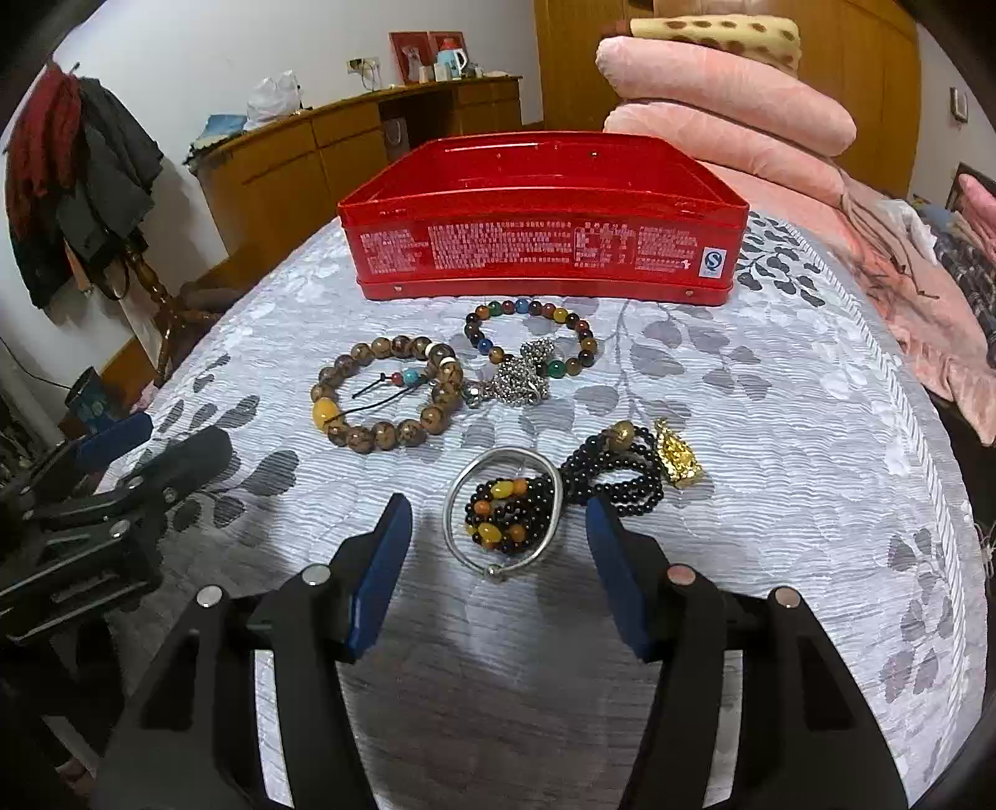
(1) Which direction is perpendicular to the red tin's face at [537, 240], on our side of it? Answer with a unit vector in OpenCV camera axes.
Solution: x=-0.12, y=0.74, z=-0.66
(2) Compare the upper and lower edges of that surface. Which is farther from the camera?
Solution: The lower edge.
